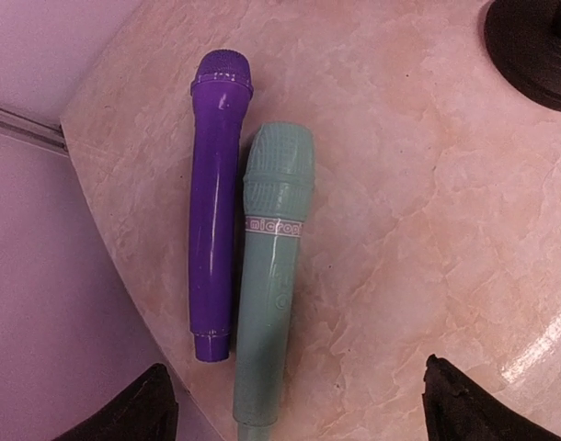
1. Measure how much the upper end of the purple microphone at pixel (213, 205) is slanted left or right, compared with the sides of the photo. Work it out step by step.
Ends: upper (229, 50); lower (209, 361)
Result: 4° right.
